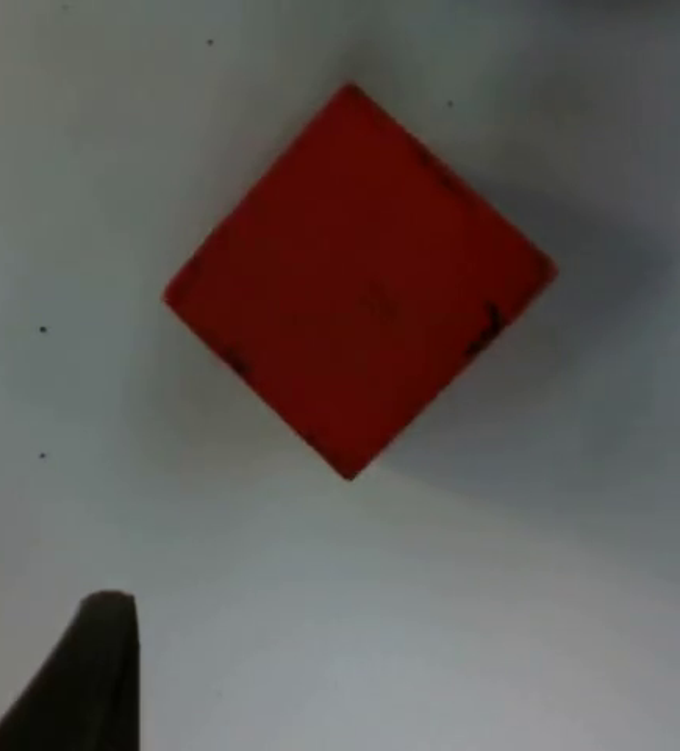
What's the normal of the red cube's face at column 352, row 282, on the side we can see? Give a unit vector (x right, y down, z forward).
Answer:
[-0.08, -0.01, -1.00]
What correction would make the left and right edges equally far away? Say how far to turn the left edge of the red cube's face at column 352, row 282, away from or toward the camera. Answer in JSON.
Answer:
{"turn": "toward", "degrees": 4}
